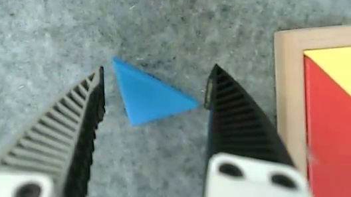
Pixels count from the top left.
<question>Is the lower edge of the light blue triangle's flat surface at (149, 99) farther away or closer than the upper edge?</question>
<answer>farther away</answer>
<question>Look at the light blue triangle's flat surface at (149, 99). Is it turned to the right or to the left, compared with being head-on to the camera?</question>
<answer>right</answer>
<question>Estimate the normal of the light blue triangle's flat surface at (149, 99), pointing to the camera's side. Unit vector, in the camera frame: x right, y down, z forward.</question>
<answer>[0.23, 0.22, -0.95]</answer>
